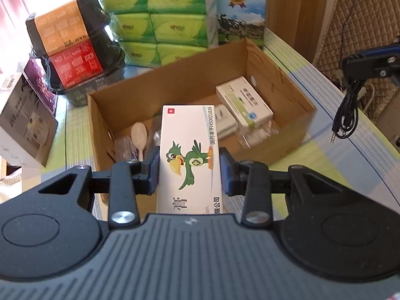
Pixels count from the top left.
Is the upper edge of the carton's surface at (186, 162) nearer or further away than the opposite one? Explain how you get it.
Normal (right, down, forward): [0.06, -0.45, -0.89]
Result: Further away
